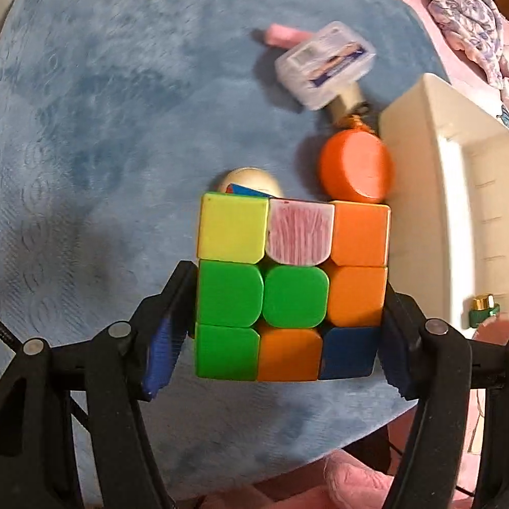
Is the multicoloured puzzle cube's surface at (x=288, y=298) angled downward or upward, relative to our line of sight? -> down
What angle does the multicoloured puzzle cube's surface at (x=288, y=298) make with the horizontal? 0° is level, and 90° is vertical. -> 23 degrees
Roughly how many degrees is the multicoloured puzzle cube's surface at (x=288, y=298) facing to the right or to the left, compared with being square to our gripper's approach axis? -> 5 degrees right
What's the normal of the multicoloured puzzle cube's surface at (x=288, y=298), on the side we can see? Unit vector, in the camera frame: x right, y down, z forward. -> (0.04, 0.14, -0.99)
